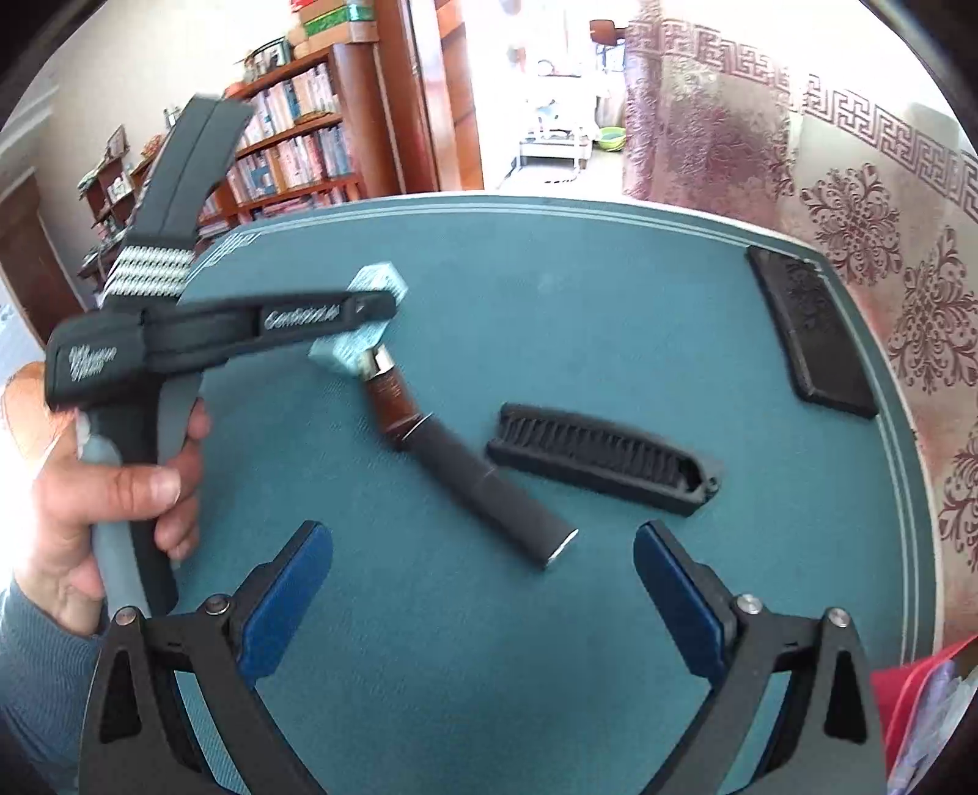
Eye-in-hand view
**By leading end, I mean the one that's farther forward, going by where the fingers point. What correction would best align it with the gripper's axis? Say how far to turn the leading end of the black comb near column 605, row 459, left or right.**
turn it right by 67 deg

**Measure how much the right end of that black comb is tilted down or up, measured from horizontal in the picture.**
down by 17 deg

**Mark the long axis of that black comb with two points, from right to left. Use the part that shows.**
column 717, row 492 and column 492, row 424

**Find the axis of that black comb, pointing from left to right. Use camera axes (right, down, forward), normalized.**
x=0.91, y=0.25, z=-0.32

